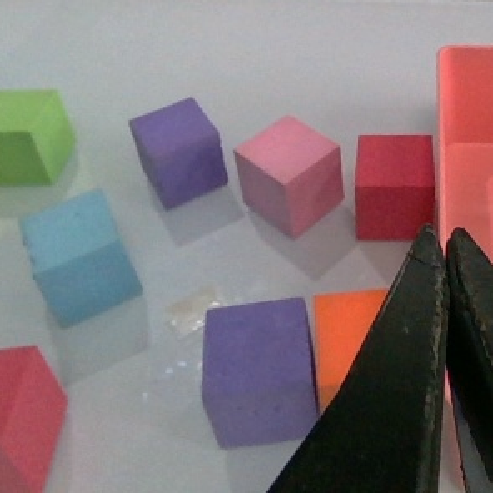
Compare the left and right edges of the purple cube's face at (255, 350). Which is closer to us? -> right
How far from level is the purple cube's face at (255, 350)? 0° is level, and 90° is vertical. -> 1 degree
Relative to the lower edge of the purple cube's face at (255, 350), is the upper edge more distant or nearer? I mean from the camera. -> more distant
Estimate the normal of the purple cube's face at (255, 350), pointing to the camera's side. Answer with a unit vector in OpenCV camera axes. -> x=-0.16, y=-0.69, z=-0.71
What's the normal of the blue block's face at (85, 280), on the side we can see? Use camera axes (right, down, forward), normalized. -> x=0.42, y=0.64, z=-0.64
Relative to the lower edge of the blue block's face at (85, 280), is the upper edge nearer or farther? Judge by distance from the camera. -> nearer
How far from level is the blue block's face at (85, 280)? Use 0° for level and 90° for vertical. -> 88 degrees
